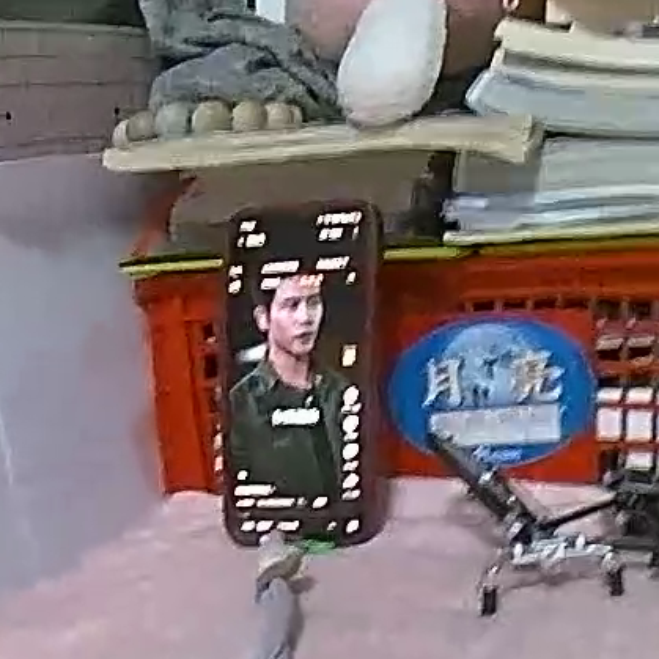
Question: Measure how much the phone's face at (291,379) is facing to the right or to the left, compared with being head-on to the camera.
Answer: 25 deg to the left

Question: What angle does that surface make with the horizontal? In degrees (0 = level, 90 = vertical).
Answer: 81 deg

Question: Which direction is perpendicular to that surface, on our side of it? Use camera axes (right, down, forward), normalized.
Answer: (-0.40, -0.01, -0.92)

